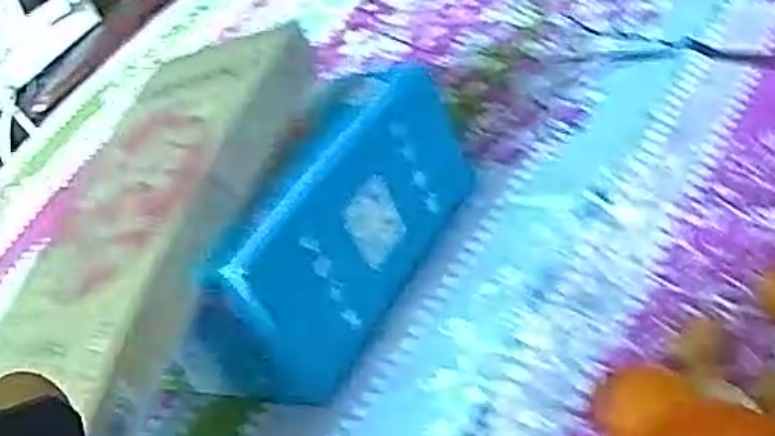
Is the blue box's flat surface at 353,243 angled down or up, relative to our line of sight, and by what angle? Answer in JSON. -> {"direction": "up", "degrees": 4}
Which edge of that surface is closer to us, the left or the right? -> The left edge.
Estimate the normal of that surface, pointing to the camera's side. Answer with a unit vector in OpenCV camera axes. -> (0.75, -0.06, -0.66)
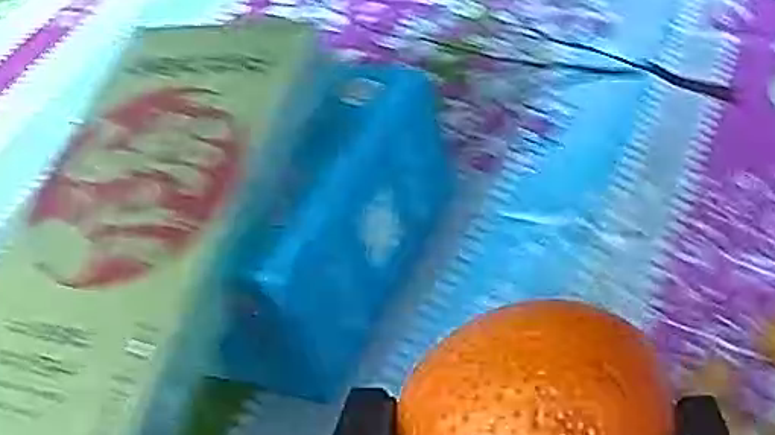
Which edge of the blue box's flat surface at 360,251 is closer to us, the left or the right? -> The left edge.
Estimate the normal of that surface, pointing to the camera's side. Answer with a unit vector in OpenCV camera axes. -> (0.88, 0.08, -0.46)
